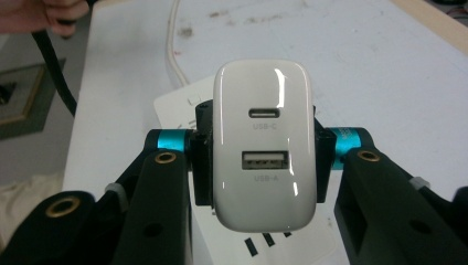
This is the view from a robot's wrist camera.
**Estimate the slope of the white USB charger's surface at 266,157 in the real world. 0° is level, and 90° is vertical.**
32 degrees

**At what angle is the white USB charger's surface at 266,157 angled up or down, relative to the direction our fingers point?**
22 degrees up

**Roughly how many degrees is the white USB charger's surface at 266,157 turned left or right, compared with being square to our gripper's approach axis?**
2 degrees left

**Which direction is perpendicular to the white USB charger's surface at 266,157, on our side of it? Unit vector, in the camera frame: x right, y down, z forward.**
(-0.03, -0.08, -1.00)

